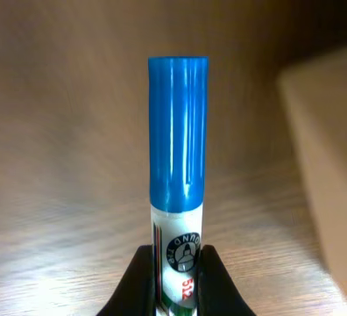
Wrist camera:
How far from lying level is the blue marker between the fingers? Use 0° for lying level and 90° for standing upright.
2°
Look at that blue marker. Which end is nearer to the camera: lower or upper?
The upper end
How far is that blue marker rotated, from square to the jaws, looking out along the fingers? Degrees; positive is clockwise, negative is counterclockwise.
0
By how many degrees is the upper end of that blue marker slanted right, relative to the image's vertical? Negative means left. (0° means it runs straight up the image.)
1
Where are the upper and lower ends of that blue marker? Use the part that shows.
x=178, y=56 and x=175, y=314
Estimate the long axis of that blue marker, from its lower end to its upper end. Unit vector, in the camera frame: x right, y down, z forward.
[0.01, -0.97, -0.25]
